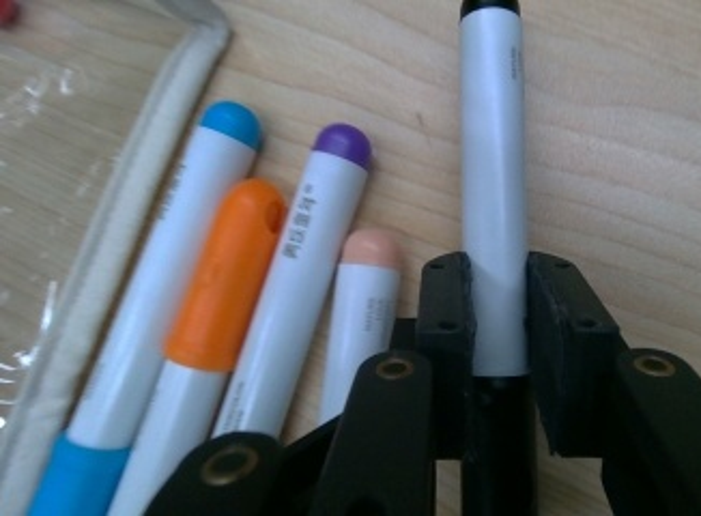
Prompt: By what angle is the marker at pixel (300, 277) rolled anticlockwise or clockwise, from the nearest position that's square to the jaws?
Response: 19° clockwise

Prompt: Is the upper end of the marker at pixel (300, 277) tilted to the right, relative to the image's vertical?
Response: yes

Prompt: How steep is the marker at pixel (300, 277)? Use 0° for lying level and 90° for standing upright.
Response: 1°

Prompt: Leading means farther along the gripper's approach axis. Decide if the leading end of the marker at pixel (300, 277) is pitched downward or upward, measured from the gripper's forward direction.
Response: up

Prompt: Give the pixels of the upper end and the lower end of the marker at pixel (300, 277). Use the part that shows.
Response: (353, 127) and (242, 441)

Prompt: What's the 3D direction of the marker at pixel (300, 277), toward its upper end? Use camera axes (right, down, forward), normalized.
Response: [0.32, -0.95, 0.02]

